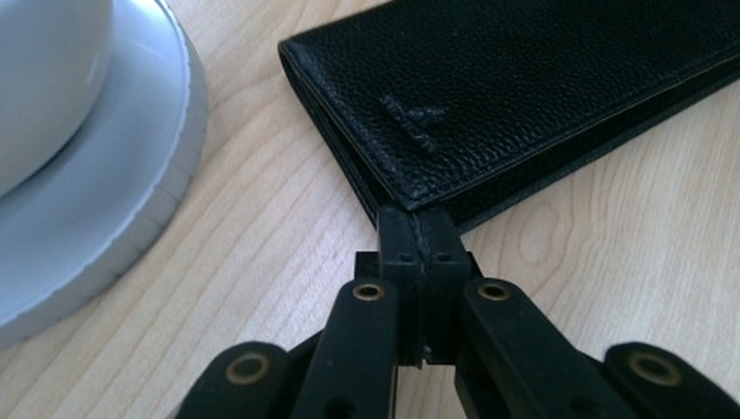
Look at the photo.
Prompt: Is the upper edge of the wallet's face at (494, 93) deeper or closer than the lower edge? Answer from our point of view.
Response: Deeper.

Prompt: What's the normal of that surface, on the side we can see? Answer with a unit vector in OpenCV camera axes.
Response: [-0.01, -0.44, -0.90]

